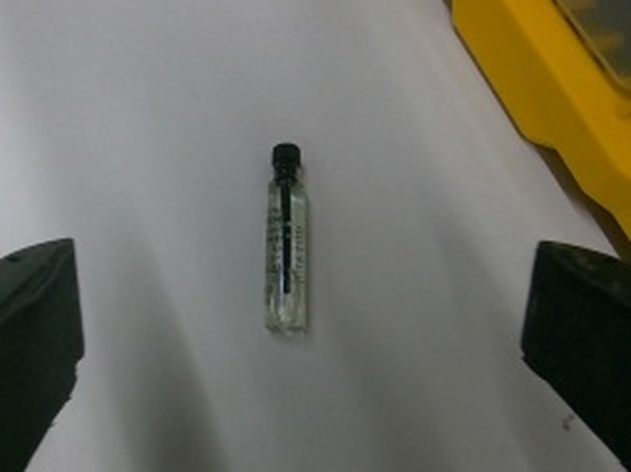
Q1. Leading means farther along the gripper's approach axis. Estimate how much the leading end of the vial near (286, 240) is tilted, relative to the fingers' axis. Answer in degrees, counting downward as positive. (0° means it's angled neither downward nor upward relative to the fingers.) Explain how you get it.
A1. Ends: upper (287, 145); lower (285, 336)
Axis, lower to upper (right, down, forward): (-0.01, -0.96, 0.29)
Fingers: (-0.11, -0.31, 0.94)
Result: -55

